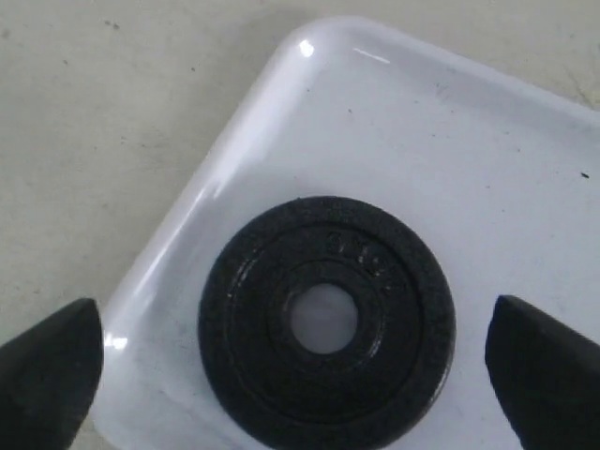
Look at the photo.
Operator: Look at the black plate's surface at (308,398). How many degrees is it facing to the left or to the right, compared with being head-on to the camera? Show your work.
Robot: Normal (right, down, forward): (-0.08, -0.19, -0.98)
Result: 4 deg to the left
